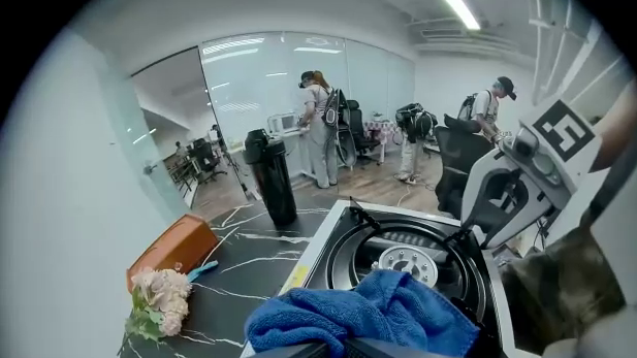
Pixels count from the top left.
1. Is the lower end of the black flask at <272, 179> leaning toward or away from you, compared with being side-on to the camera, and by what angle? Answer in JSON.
{"direction": "away", "degrees": 25}
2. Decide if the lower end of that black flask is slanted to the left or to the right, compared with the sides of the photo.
right
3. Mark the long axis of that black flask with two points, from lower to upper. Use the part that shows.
<287, 226> and <257, 129>
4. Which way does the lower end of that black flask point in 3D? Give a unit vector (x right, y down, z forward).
x=0.10, y=0.90, z=0.43
